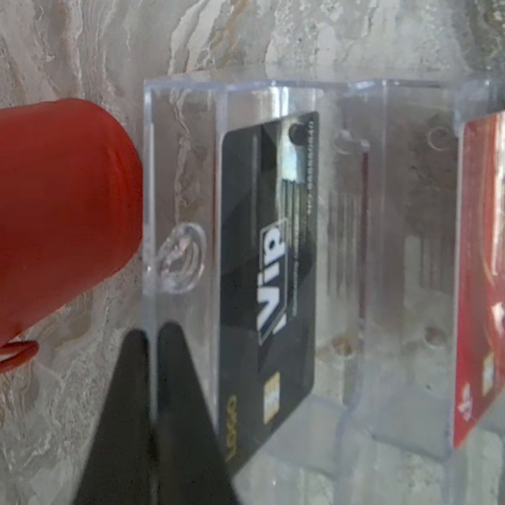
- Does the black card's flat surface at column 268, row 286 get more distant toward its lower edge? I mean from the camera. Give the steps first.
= Normal (right, down, forward): [0.84, 0.24, -0.49]
Result: Yes
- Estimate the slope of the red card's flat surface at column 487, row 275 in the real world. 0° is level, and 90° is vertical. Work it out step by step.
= Normal (right, down, forward): [0.78, 0.26, -0.58]
Up: [-0.37, 0.32, -0.87]
Result: 73°
